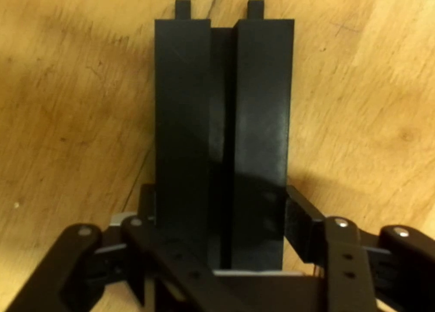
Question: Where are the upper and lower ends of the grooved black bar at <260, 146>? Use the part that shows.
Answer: <265, 17> and <256, 271>

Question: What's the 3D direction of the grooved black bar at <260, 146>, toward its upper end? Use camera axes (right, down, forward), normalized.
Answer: [0.01, -0.99, -0.14]

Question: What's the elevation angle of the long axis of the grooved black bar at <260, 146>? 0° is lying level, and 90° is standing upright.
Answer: 0°

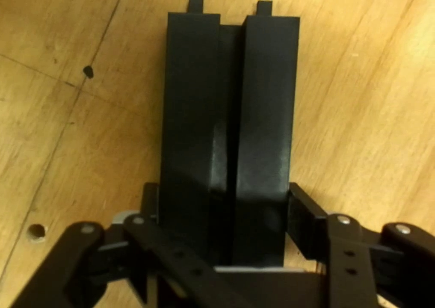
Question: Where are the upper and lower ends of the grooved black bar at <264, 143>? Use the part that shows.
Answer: <272, 14> and <257, 267>

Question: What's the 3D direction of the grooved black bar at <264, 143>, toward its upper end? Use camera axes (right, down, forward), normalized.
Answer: [0.05, -1.00, -0.04]

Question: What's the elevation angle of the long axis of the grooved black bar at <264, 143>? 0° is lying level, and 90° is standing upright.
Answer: 0°

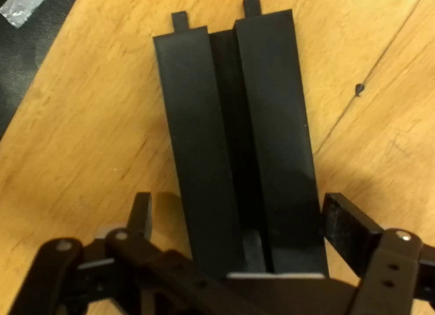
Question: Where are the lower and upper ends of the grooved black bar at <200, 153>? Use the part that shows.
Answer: <221, 276> and <180, 30>

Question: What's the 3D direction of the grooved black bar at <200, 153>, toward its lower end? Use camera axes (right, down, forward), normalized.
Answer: [0.16, 0.98, 0.10]

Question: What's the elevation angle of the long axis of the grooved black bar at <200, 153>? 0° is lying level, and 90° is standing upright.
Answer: 1°

